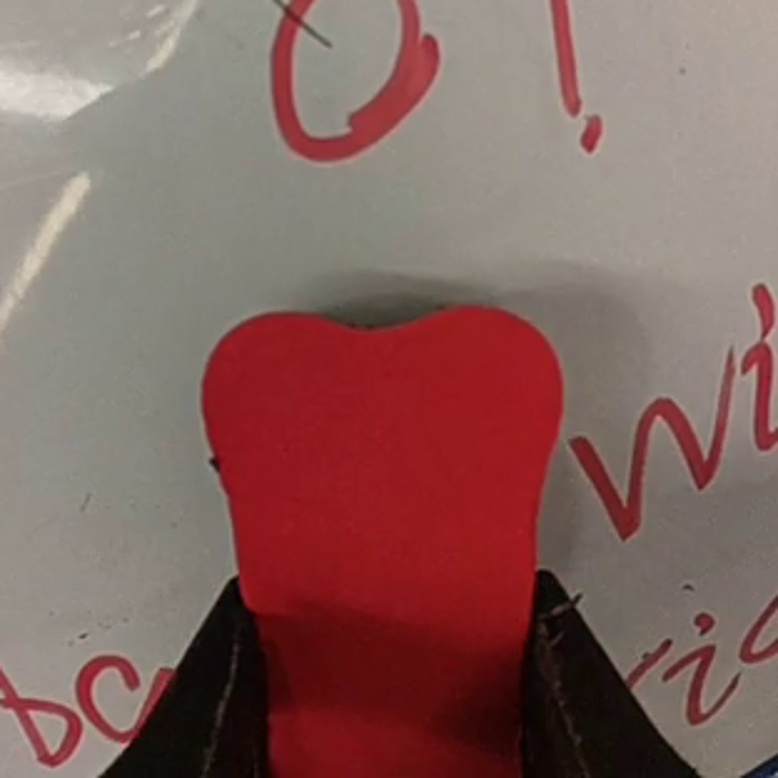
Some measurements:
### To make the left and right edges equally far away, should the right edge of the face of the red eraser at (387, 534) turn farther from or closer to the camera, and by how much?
turn it farther from the camera by 4°

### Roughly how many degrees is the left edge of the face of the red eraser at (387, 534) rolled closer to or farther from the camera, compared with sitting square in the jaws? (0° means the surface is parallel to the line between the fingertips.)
farther by 4°

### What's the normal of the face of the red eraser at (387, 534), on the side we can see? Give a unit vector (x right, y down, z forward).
[-0.07, 0.00, -1.00]

